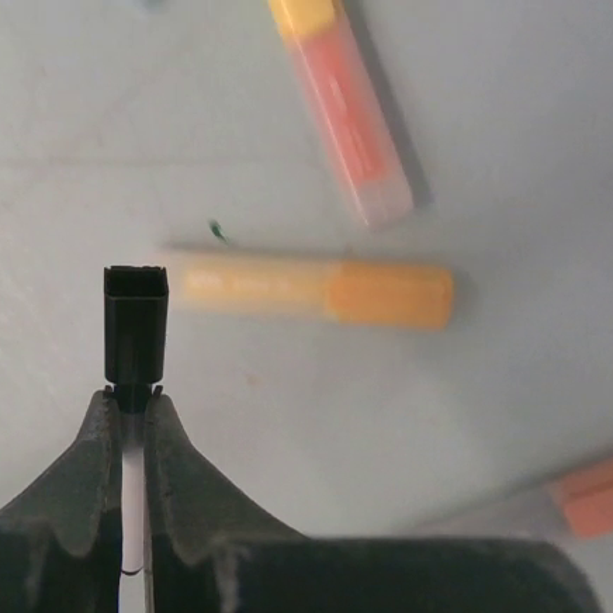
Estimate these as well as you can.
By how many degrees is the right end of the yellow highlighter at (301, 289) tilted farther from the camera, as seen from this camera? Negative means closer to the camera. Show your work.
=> Ends: right (453, 299); left (165, 280)
Axis, left to right (right, down, forward): [1.00, 0.08, -0.01]
Result: -1
